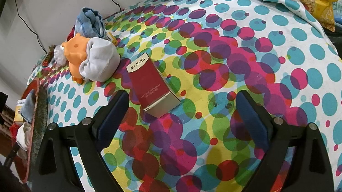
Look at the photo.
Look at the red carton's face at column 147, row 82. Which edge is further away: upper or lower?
upper
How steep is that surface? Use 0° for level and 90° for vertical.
0°
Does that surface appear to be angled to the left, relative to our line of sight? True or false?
true
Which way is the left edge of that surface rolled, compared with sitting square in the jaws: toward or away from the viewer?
away
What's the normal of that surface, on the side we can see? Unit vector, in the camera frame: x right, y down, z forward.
x=-0.36, y=-0.38, z=-0.85
